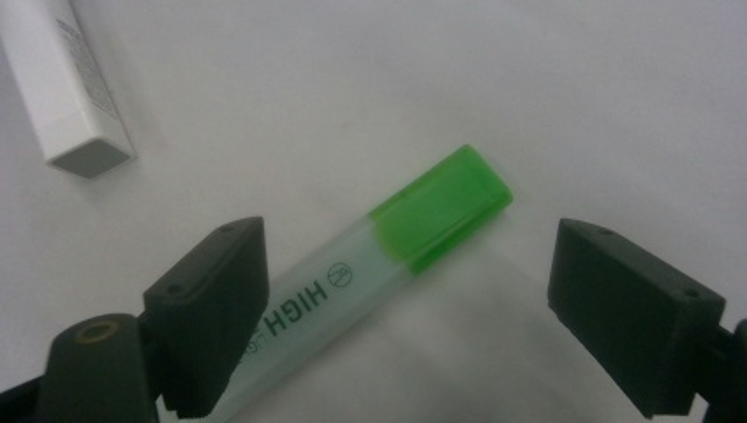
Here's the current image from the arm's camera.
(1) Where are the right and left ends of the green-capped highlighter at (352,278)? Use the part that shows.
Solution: (485,163) and (200,410)
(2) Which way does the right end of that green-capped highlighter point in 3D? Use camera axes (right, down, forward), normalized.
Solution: [0.76, -0.64, 0.13]
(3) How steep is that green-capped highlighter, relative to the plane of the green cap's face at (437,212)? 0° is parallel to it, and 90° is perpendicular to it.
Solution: 1 deg.
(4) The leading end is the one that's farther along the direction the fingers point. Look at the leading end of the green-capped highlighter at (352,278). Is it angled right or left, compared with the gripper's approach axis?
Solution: Right.
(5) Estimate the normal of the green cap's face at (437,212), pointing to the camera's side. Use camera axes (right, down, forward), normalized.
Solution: [-0.02, -0.25, -0.97]
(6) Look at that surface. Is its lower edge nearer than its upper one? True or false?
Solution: True.
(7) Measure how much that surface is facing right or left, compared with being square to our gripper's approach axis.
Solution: 2 deg left.
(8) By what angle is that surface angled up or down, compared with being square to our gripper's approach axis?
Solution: 32 deg up.
